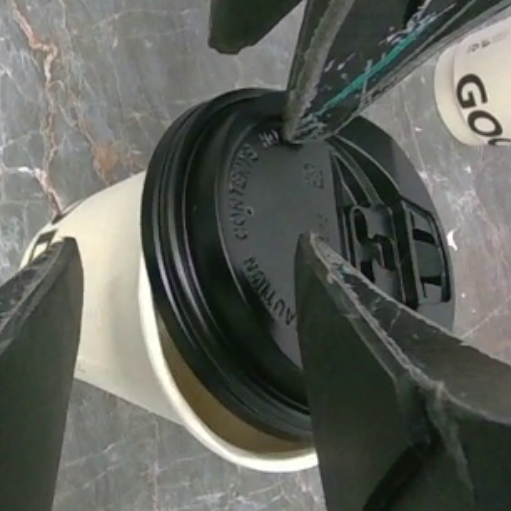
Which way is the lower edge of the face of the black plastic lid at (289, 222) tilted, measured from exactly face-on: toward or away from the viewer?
Toward
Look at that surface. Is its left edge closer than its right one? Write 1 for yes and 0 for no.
1
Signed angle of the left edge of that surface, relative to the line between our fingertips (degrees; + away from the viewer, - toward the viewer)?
-33
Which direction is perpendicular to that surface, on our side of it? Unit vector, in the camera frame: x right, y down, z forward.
(0.60, -0.26, -0.76)
